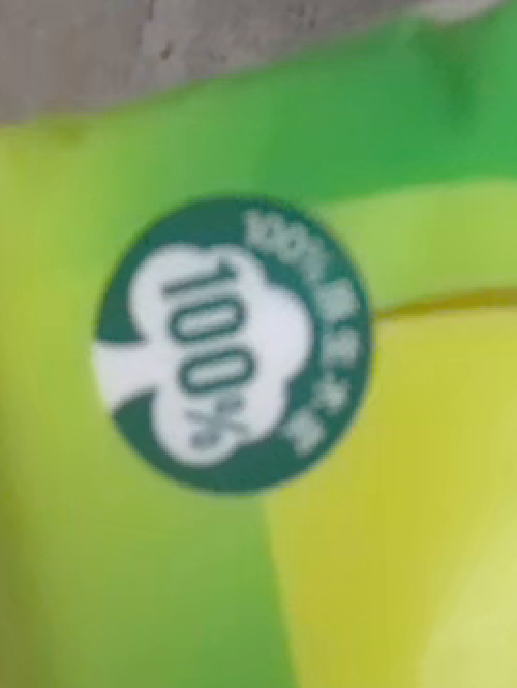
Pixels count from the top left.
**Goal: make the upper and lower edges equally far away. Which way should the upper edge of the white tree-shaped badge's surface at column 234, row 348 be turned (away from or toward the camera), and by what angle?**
turn it 7° toward the camera

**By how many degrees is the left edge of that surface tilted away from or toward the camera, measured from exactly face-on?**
0°

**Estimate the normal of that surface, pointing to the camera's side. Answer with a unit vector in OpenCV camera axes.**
x=0.02, y=-0.13, z=-0.99

